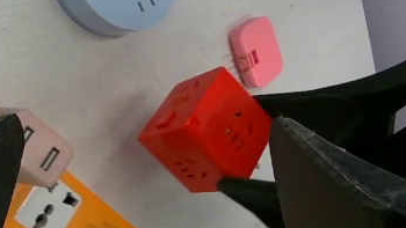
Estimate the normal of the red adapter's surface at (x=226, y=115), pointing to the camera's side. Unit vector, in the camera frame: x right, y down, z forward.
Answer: x=0.61, y=-0.16, z=-0.78
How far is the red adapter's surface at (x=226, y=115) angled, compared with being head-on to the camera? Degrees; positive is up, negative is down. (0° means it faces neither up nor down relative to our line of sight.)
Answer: 12
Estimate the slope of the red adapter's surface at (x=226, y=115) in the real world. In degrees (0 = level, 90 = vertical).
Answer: 13°
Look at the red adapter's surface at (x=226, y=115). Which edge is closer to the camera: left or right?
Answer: the left edge
